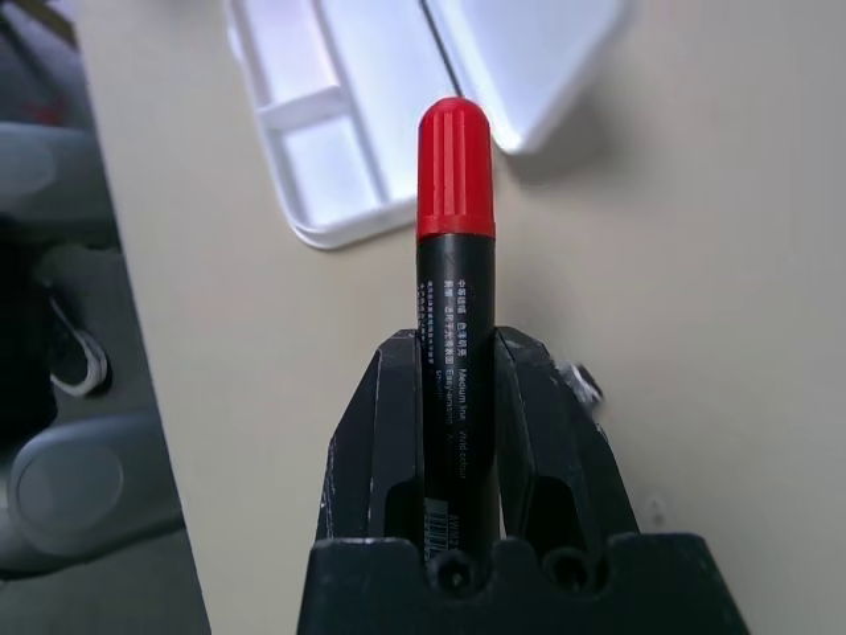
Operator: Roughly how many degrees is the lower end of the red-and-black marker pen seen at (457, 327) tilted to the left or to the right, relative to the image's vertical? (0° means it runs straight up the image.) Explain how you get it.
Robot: Ends: lower (463, 560); upper (451, 98)
Result: Right by 2°
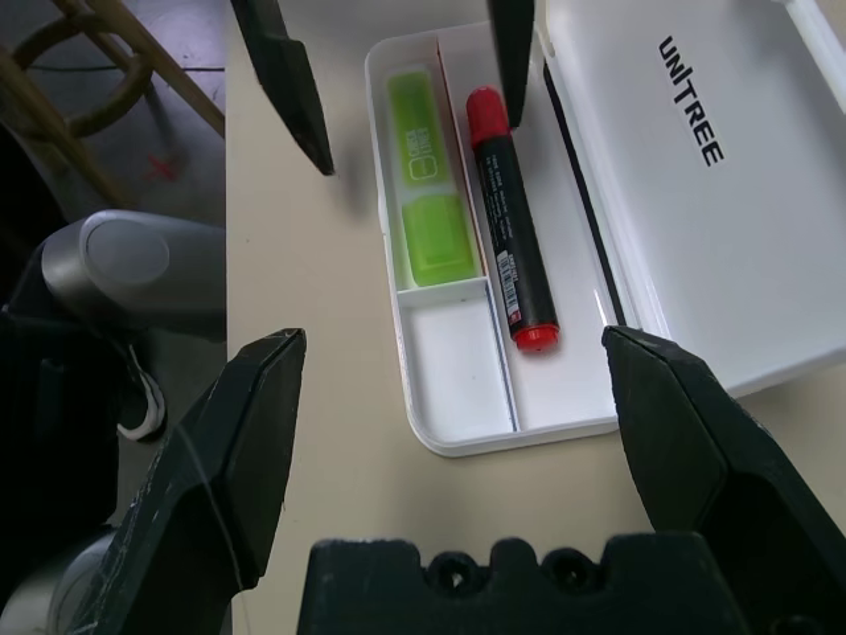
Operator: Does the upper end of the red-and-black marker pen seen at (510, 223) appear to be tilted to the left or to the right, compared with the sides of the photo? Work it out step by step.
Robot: Ends: upper (480, 88); lower (538, 351)
Result: Left
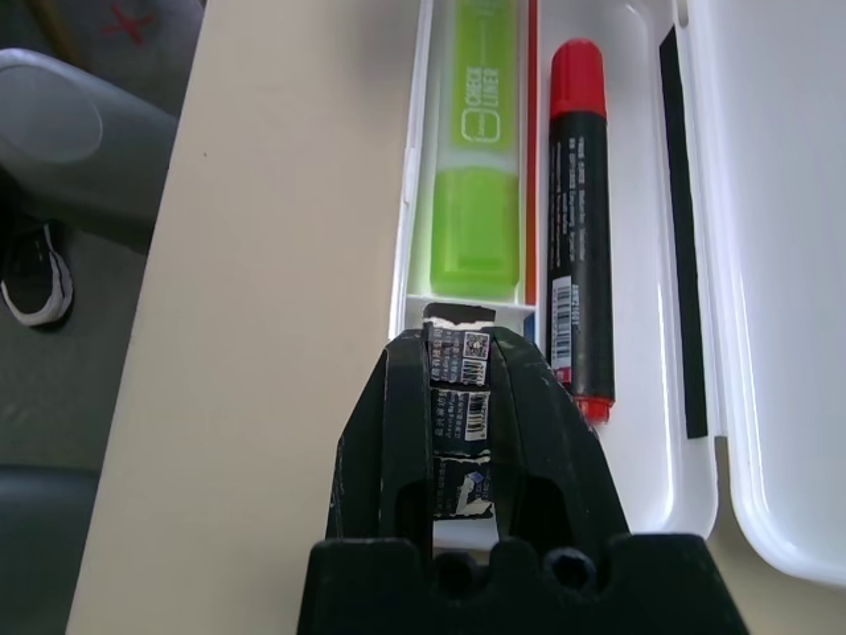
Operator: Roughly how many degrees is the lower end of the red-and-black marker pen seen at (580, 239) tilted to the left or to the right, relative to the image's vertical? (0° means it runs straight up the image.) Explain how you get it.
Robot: Ends: lower (583, 422); upper (576, 39)
Result: Right by 1°
